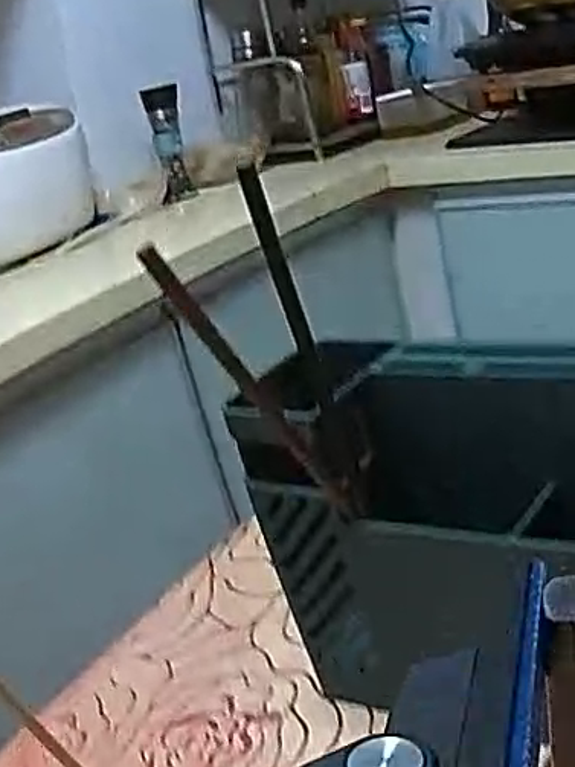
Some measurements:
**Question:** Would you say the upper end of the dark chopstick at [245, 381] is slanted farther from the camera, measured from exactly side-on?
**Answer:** no

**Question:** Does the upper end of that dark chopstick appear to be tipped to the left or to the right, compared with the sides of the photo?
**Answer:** left

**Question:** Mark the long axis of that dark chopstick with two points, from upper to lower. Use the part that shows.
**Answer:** [142, 245] and [353, 514]

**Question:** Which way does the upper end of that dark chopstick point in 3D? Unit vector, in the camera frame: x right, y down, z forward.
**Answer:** [-0.54, -0.69, -0.48]

